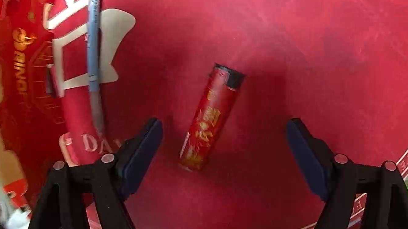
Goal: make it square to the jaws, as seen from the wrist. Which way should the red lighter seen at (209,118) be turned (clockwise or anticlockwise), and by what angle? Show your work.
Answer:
Ends: upper (231,68); lower (187,168)
Axis, lower to upper (right, down, forward): x=0.38, y=-0.87, z=-0.30
Fingers: x=0.10, y=-0.48, z=0.87
Result: turn it anticlockwise by 24 degrees
